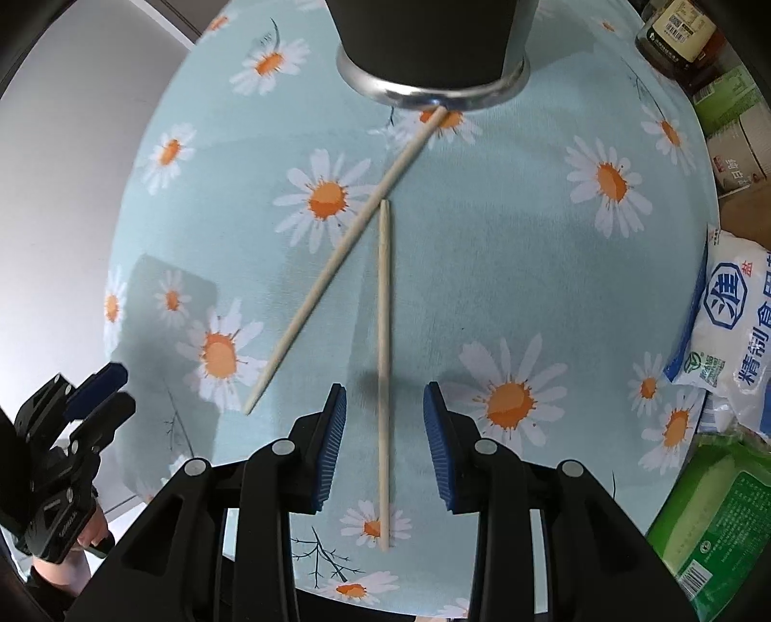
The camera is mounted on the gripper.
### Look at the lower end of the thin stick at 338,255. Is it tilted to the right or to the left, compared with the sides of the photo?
Left.

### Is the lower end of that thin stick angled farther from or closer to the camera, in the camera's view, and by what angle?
2 deg farther.

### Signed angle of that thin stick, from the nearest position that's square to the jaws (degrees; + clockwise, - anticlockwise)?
33

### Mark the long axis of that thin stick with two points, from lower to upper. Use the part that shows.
247,415 and 445,108

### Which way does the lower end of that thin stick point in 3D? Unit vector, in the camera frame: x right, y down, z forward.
x=-0.55, y=0.83, z=0.09

